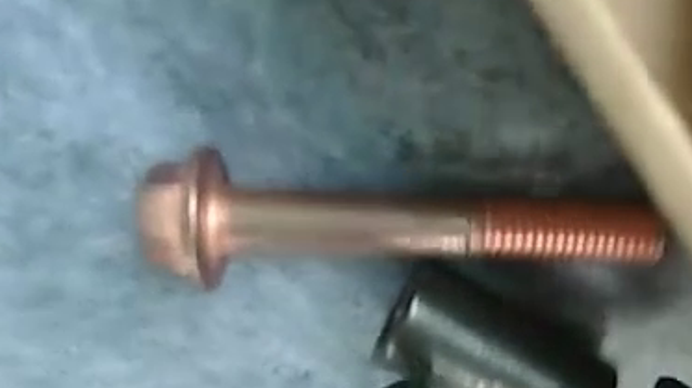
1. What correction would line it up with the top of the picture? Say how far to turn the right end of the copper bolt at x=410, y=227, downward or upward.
Turn it up by 2°
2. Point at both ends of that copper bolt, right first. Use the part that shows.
x=665, y=234 and x=137, y=219
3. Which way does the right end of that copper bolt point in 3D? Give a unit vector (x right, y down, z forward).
[0.99, 0.02, -0.14]
